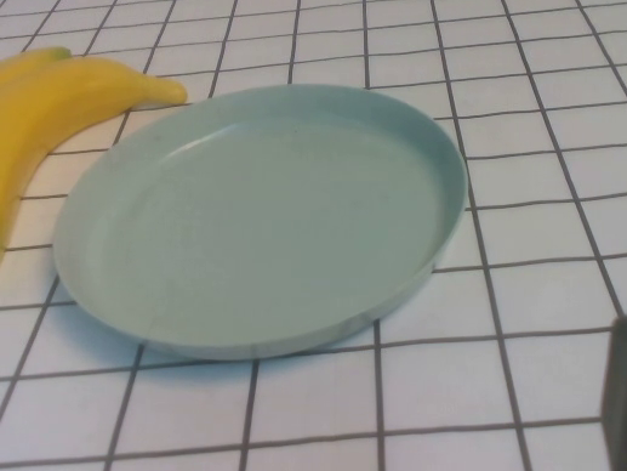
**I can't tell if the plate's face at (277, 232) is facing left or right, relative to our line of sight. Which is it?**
Left

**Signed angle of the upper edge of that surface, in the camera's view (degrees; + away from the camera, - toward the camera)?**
48

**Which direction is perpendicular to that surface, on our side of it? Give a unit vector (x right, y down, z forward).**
[-0.15, -0.73, -0.67]

